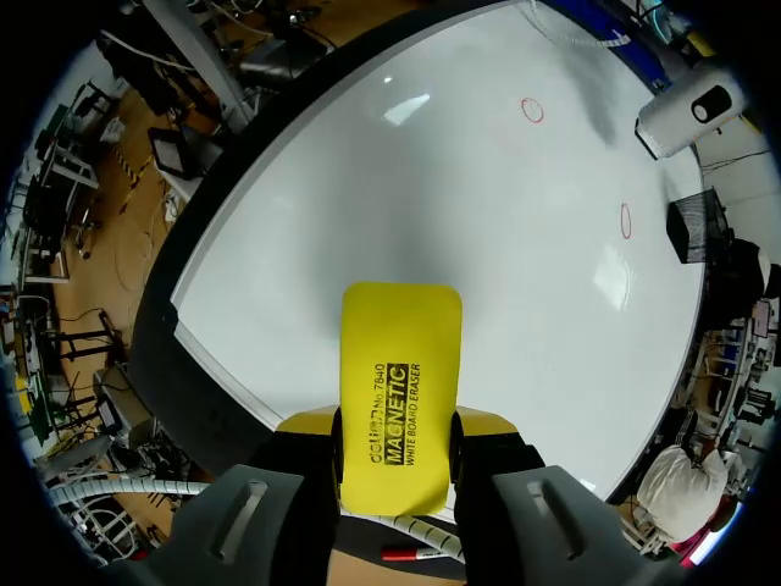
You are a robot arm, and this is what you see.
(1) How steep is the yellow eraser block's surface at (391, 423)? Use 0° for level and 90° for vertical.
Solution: 5°.
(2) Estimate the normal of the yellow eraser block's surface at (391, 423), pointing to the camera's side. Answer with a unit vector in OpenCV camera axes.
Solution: x=-0.01, y=-0.11, z=-0.99
